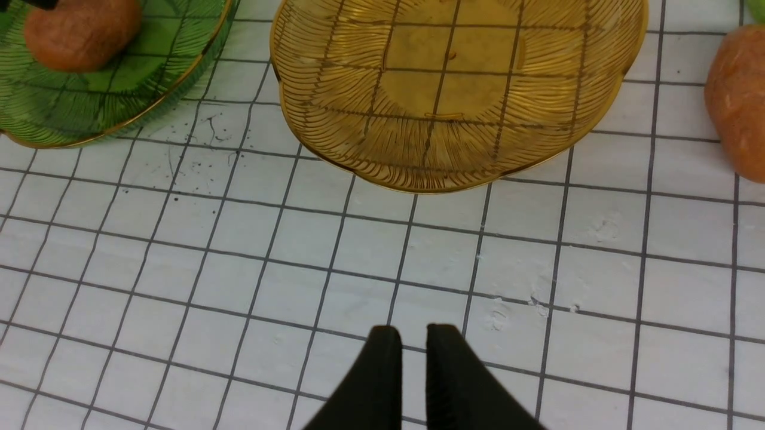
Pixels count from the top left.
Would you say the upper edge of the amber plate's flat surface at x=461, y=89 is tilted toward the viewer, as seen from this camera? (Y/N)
N
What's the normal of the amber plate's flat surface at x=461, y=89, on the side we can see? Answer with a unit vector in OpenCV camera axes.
(-0.23, -0.36, -0.90)
